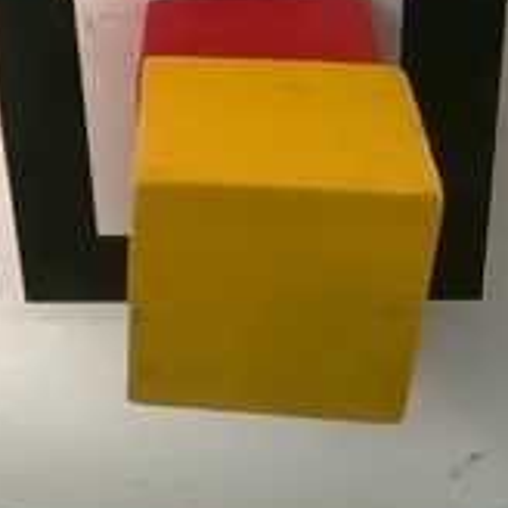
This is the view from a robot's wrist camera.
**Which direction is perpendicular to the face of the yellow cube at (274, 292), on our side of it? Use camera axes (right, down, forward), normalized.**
(0.03, 0.54, -0.84)

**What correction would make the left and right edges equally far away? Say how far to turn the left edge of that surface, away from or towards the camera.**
turn it 3° away from the camera

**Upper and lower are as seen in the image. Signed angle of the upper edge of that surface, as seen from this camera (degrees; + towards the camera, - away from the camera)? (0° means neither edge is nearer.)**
34

